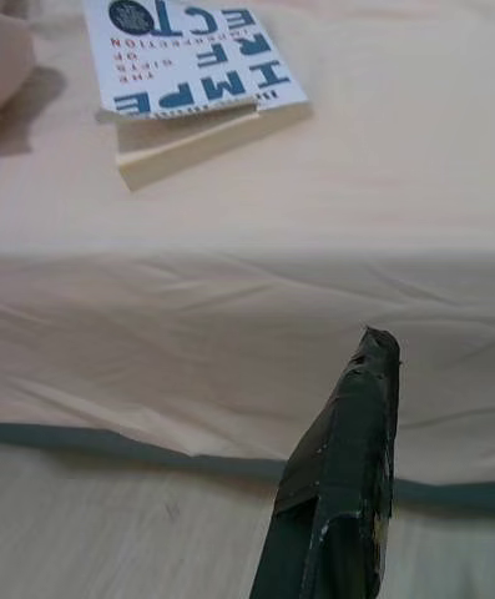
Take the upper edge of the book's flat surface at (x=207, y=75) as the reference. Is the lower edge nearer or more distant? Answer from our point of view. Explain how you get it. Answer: Normal (right, down, forward): [-0.23, -0.64, -0.73]
Result: Nearer
